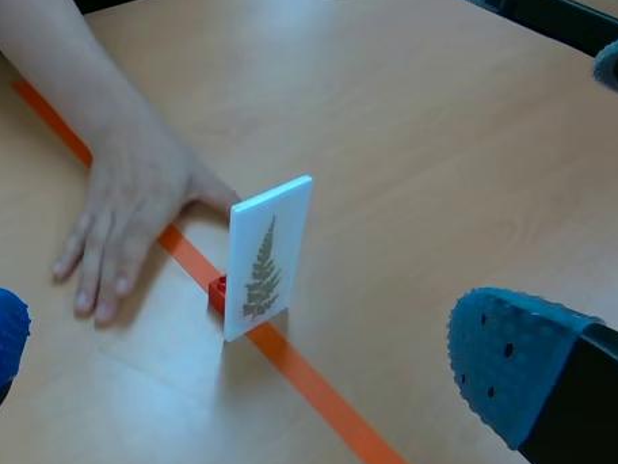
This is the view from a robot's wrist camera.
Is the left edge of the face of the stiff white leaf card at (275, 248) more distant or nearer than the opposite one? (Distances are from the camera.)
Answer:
Nearer
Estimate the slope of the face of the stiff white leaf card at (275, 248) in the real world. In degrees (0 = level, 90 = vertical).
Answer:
84 deg
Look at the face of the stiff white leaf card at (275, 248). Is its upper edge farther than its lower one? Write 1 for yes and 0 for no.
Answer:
0
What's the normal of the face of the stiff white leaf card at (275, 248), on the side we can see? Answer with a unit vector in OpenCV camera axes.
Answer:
x=0.70, y=0.52, z=-0.48
